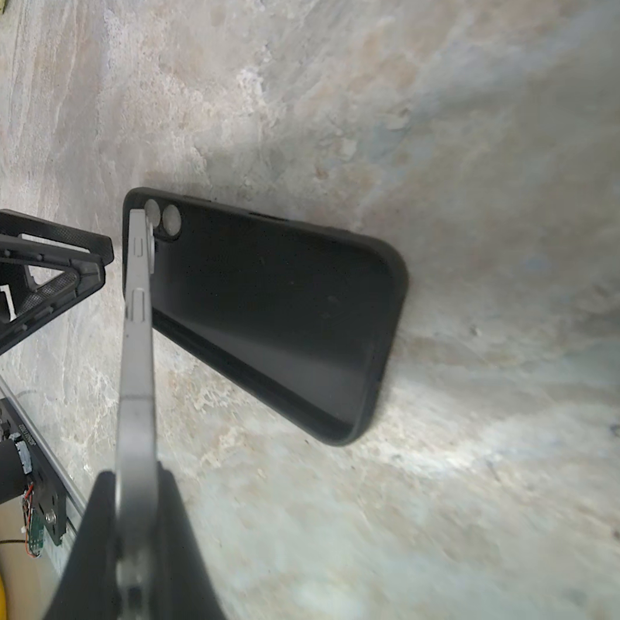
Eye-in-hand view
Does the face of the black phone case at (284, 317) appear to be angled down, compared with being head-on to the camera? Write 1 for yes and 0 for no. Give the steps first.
Normal (right, down, forward): (-0.50, 0.20, -0.84)
Result: 1

